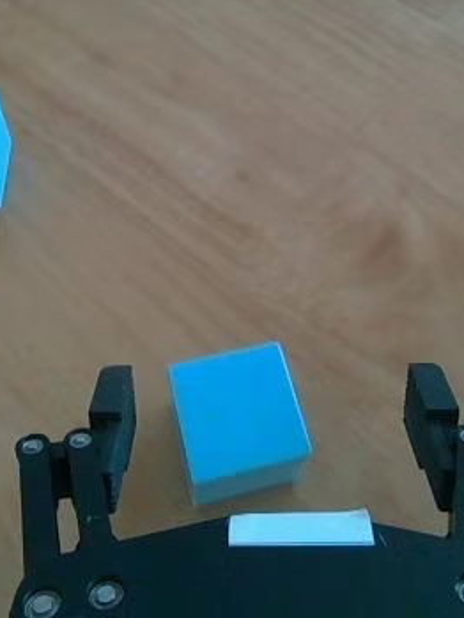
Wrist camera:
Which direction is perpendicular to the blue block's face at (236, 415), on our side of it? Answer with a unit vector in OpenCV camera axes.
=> (0.04, -0.41, -0.91)
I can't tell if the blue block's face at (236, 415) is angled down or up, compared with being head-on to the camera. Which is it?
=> up
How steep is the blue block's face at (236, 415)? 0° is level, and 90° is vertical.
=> 0°
